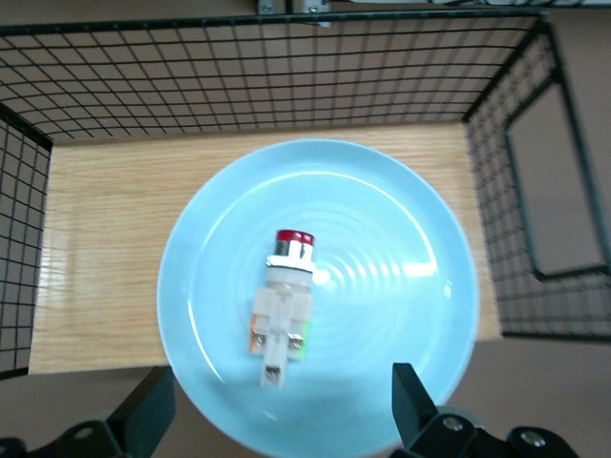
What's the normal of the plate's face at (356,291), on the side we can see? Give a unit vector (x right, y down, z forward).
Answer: (0.05, -0.24, -0.97)
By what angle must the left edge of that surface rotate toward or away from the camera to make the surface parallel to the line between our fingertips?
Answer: turn it away from the camera by 4 deg
